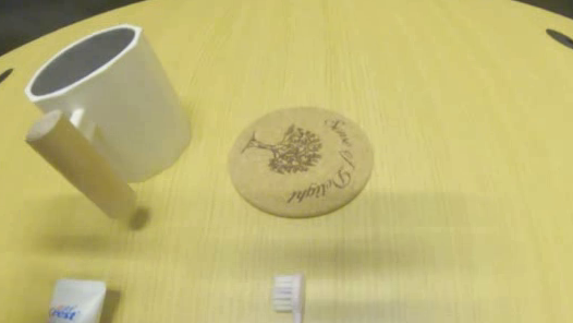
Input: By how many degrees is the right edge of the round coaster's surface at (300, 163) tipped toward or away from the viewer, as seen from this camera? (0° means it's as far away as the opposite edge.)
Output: 3° toward the viewer
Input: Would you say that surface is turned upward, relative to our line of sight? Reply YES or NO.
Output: YES
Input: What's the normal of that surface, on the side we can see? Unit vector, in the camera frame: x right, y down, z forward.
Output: x=-0.08, y=-0.59, z=-0.80
